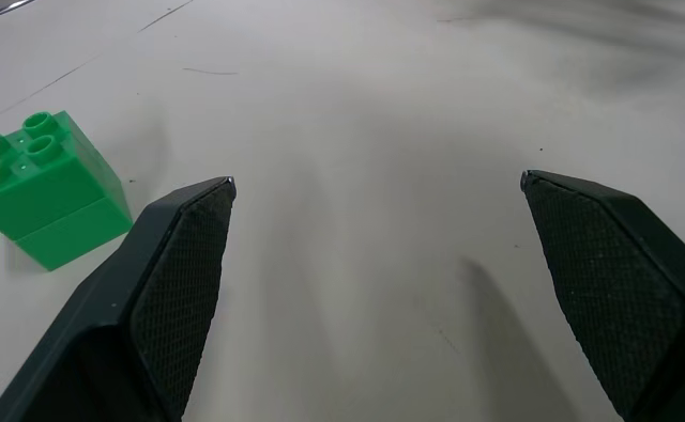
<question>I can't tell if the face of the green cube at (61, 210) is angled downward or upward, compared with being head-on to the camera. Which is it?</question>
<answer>Downward</answer>
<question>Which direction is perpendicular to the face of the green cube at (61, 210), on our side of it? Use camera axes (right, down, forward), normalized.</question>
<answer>x=0.48, y=0.65, z=-0.59</answer>
